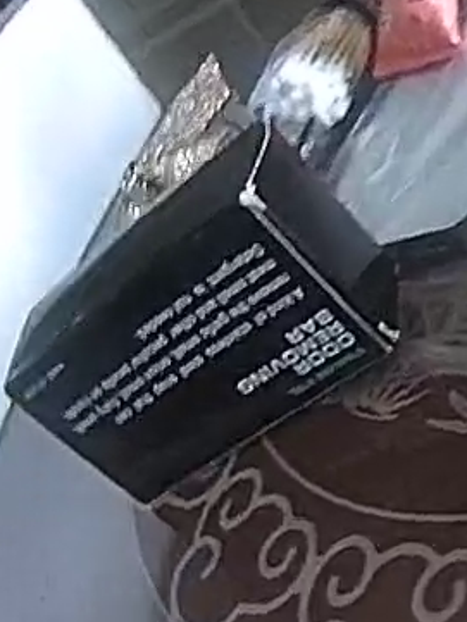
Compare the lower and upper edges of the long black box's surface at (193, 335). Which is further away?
the lower edge
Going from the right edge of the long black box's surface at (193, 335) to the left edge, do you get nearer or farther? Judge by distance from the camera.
farther
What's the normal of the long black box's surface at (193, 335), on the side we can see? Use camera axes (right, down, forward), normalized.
[-0.18, 0.63, -0.75]
